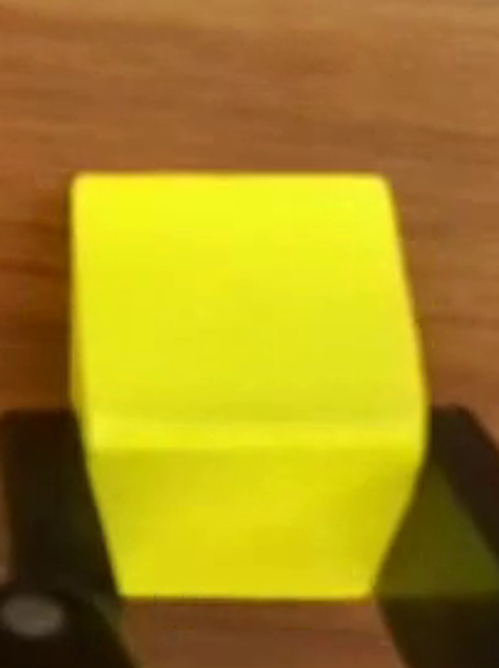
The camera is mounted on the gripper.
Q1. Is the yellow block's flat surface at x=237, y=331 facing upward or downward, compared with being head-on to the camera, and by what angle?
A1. 38 deg up

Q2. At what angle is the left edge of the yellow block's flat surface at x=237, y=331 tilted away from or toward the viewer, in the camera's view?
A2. 7 deg toward

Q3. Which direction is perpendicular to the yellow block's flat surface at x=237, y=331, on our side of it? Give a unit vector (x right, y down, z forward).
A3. [0.10, -0.62, -0.78]

